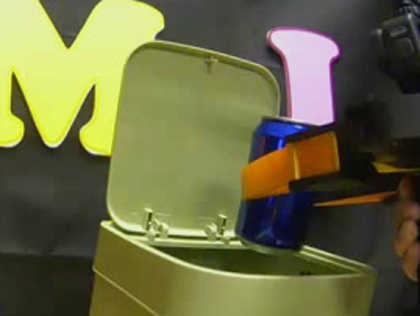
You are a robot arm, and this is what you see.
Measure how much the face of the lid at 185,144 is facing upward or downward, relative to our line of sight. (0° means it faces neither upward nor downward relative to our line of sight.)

3 degrees down.

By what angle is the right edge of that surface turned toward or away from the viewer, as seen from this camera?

30 degrees away.

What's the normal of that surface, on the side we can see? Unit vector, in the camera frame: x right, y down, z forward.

(0.54, 0.08, -0.84)

